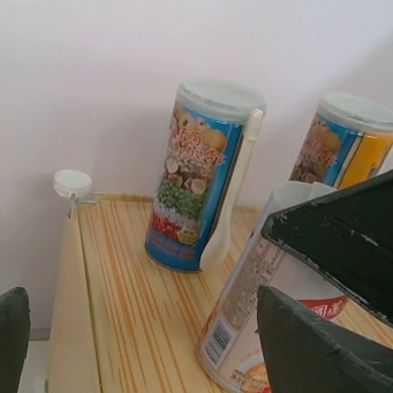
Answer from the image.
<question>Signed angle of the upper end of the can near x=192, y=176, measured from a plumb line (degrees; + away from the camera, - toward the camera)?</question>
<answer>-2</answer>
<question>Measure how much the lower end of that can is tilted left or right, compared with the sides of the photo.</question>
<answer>left by 14°</answer>
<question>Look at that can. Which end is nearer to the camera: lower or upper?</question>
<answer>the upper end</answer>
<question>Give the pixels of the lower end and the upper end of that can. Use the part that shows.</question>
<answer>x=169, y=268 and x=217, y=78</answer>
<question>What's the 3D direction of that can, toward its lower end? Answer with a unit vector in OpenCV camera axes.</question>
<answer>(-0.23, 0.86, 0.45)</answer>
